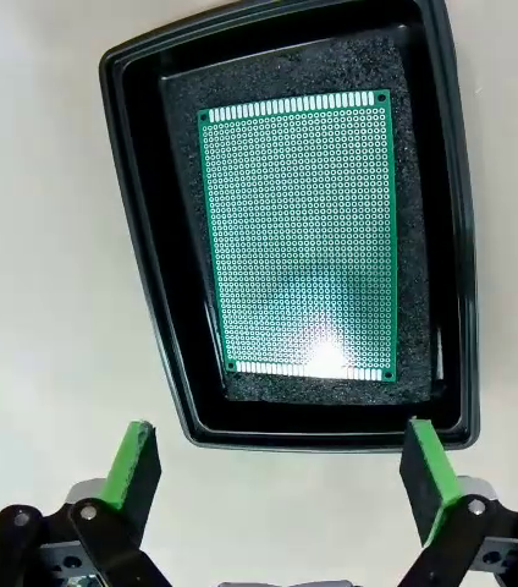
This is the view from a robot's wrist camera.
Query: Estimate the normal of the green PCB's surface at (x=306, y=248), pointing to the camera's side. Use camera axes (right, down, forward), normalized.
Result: [-0.30, 0.31, -0.90]
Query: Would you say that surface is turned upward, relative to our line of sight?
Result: No
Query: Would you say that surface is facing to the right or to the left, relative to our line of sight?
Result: Left
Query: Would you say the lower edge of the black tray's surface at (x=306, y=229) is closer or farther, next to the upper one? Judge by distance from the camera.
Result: Farther
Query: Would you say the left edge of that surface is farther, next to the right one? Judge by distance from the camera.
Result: Yes
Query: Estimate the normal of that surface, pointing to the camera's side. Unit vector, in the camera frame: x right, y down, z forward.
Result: [-0.31, 0.31, -0.90]
